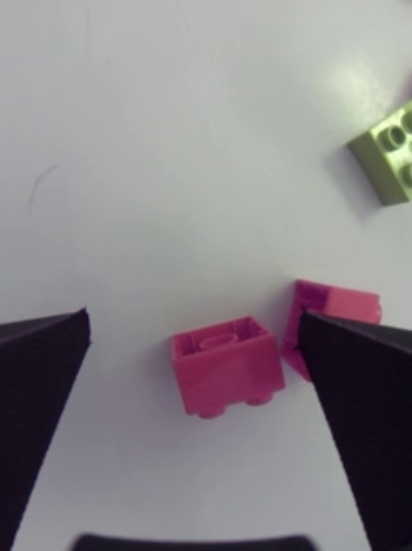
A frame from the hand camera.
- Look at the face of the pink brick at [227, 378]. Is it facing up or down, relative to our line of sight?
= Down.
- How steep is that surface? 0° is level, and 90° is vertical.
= 1°.
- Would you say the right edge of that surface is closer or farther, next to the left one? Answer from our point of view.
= Farther.
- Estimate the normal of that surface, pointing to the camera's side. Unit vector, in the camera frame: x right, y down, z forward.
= [0.11, 0.09, -0.99]
